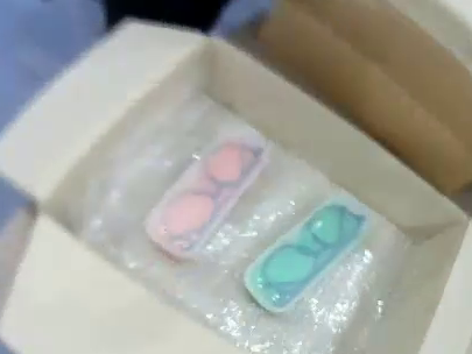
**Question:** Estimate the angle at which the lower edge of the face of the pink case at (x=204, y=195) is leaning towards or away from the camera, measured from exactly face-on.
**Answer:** 23° towards

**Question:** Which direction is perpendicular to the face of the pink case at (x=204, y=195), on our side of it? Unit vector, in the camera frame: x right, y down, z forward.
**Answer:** (0.16, -0.42, -0.89)

